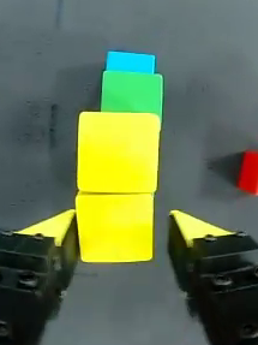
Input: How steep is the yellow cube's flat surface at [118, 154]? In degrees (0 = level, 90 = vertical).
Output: 1 degree.
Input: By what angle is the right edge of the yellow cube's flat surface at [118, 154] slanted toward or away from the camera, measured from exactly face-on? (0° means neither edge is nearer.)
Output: 1 degree away.
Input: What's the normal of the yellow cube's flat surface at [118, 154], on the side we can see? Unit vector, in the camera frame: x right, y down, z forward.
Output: x=0.07, y=0.17, z=-0.98
